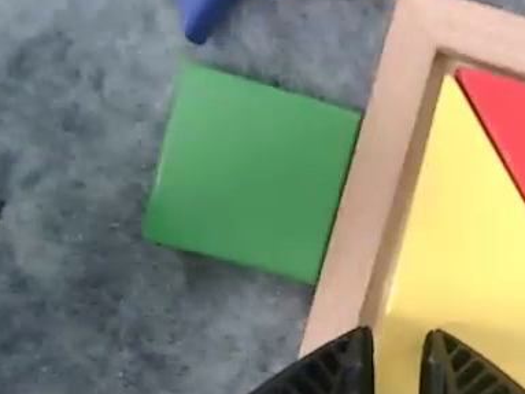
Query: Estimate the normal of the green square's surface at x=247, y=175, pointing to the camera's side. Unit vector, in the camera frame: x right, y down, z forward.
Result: (-0.22, 0.05, -0.98)
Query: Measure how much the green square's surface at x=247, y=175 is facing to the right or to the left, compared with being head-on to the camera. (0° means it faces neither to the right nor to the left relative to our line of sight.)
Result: To the left by 14°
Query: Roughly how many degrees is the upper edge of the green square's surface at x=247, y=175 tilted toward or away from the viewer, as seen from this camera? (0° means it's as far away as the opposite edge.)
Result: Toward the viewer by 1°
